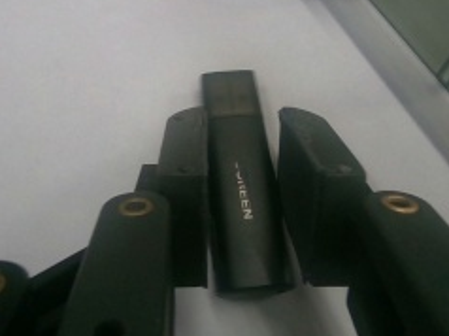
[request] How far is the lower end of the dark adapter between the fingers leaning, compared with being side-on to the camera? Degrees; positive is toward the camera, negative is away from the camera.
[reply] 27
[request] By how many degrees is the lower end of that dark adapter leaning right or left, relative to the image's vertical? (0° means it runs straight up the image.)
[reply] Right by 8 deg
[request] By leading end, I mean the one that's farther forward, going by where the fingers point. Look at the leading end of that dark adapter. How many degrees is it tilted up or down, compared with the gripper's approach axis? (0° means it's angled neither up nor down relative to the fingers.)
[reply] Up by 42 deg
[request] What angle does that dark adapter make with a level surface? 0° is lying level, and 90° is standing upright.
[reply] 4 deg
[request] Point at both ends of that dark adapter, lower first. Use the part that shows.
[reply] (256, 295) and (226, 70)
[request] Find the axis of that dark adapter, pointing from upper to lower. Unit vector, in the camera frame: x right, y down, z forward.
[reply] [0.10, 0.88, -0.46]
